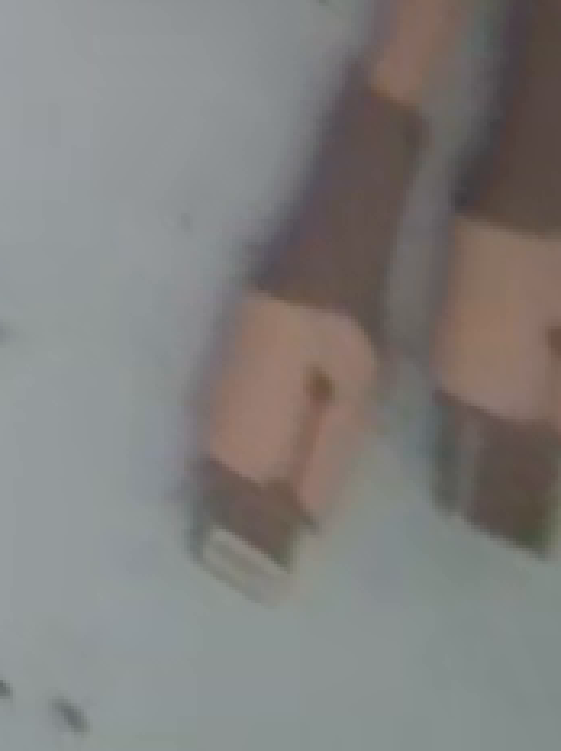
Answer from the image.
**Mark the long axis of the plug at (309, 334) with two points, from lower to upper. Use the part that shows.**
(230, 584) and (386, 91)

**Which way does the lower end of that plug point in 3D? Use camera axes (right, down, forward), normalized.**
(-0.40, 0.92, -0.03)

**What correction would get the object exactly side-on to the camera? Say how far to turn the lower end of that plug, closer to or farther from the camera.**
turn it 2° farther from the camera

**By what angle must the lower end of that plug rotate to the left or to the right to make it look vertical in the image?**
turn it 18° right

